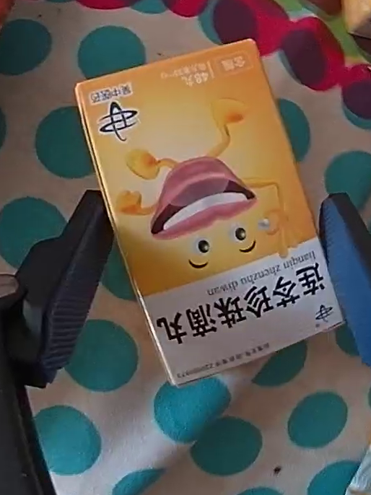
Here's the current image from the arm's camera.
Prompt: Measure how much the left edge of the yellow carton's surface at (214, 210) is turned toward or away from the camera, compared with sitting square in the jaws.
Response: Toward the camera by 6°.

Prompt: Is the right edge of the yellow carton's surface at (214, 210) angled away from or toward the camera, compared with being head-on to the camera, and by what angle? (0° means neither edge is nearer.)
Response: Away from the camera by 7°.

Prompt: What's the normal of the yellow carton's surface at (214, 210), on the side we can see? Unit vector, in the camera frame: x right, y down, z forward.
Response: x=0.06, y=0.11, z=-0.99

